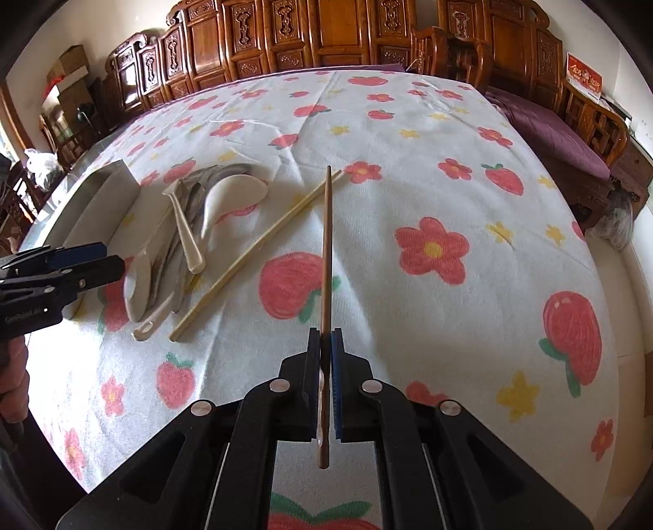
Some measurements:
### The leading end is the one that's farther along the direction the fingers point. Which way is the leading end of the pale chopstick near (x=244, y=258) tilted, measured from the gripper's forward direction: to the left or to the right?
right

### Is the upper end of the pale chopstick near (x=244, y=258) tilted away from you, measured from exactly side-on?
yes

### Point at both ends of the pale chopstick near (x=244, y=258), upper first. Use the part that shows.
(x=325, y=183) and (x=170, y=339)

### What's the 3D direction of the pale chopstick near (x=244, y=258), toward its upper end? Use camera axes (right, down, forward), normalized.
[0.61, -0.69, 0.38]

